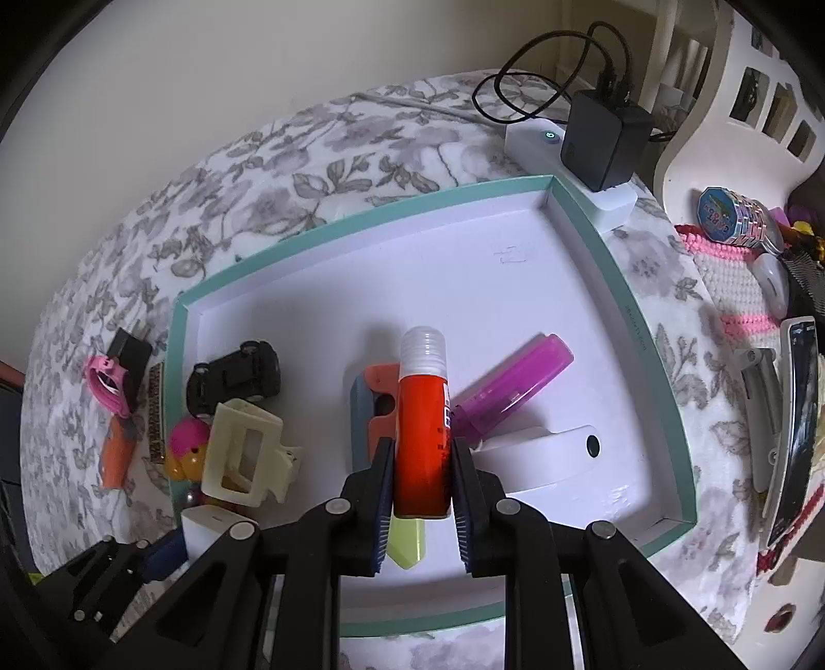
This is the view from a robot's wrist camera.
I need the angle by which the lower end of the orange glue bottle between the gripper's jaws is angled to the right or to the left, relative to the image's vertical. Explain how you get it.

Ends: lower (423, 518); upper (424, 326)
Result: 0 degrees.

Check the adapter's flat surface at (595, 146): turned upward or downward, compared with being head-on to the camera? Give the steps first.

Normal (right, down, forward): [-0.86, 0.51, -0.03]
Result: Down.

